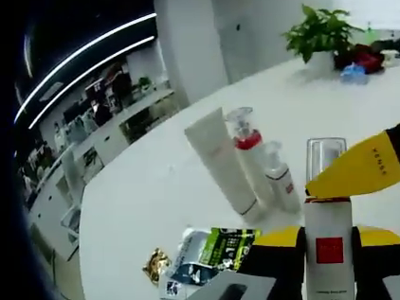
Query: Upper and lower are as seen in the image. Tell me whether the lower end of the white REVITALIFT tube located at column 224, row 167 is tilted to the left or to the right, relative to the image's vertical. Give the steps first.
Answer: Ends: lower column 252, row 215; upper column 201, row 116
Result: To the right.
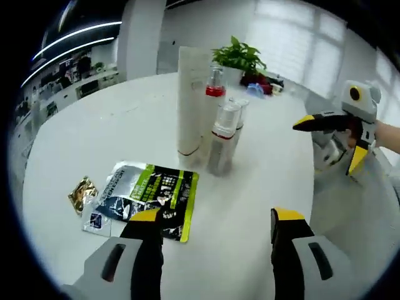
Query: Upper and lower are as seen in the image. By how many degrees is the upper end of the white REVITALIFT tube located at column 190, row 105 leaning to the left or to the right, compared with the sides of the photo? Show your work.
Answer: Ends: upper column 196, row 47; lower column 188, row 165
Result: To the right by 4 degrees.
